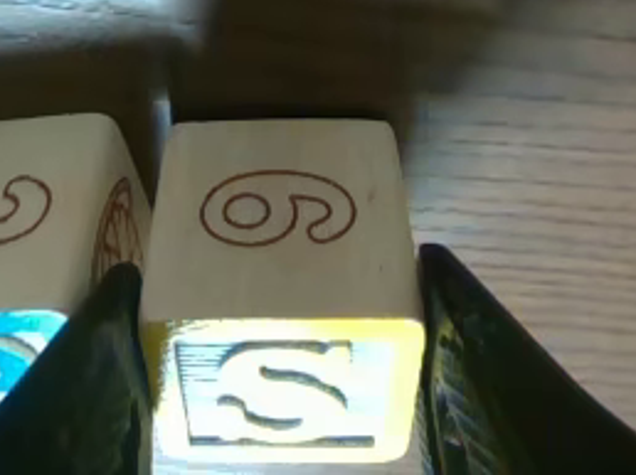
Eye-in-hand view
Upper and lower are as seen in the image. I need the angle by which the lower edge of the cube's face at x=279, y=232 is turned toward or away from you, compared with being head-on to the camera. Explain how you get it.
Normal (right, down, forward): (0.02, -0.62, -0.78)
Result: 39° toward
